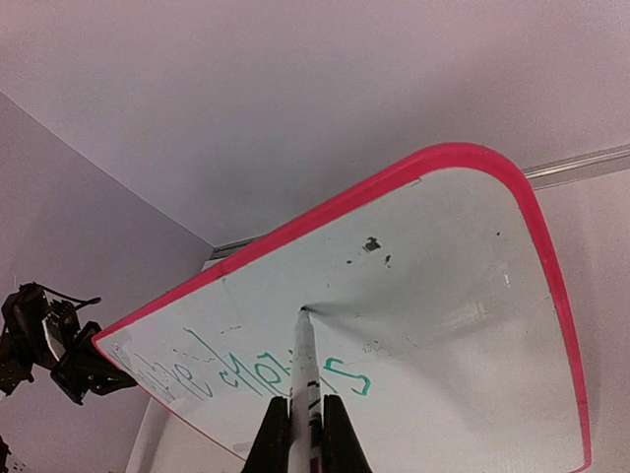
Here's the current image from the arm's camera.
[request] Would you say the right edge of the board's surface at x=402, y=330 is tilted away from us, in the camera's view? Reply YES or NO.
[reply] NO
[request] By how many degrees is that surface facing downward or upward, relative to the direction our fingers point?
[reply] 12 deg downward
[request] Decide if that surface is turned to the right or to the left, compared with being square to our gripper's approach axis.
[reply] to the left
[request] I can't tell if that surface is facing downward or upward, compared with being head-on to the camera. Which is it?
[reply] downward
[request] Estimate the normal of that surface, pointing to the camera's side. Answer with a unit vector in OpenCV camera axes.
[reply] [-0.32, 0.58, -0.75]
